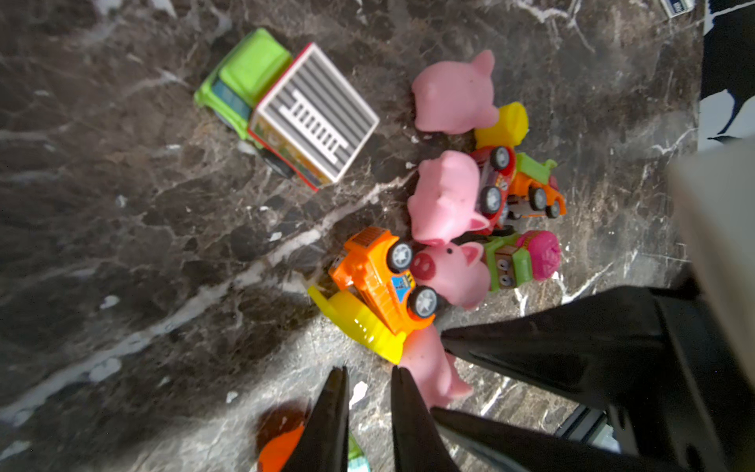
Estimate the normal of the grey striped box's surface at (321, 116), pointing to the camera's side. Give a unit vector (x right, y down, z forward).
(0.50, 0.07, -0.86)
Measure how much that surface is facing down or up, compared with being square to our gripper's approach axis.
24 degrees up
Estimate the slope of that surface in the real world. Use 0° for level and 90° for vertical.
2 degrees
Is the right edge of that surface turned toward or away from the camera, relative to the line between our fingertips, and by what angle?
29 degrees away from the camera
